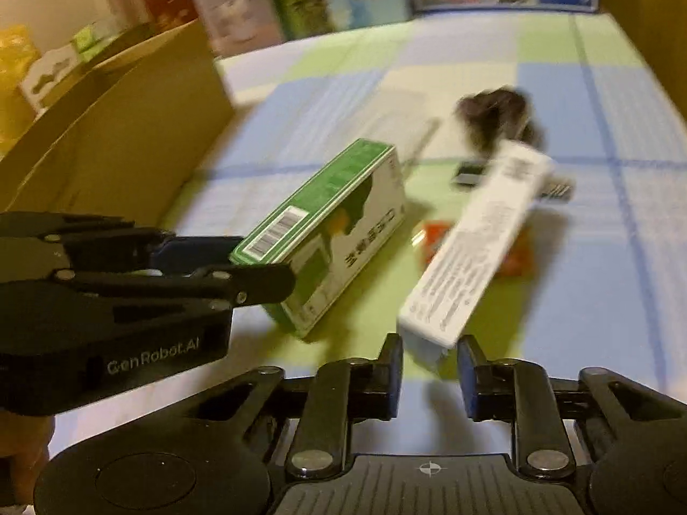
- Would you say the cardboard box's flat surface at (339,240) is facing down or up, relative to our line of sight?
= Down.
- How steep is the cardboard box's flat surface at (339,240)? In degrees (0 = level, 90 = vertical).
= 89 degrees.
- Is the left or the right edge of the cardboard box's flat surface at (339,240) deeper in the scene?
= The right edge.
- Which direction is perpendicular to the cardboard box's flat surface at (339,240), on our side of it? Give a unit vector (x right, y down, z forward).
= x=0.73, y=0.33, z=-0.59
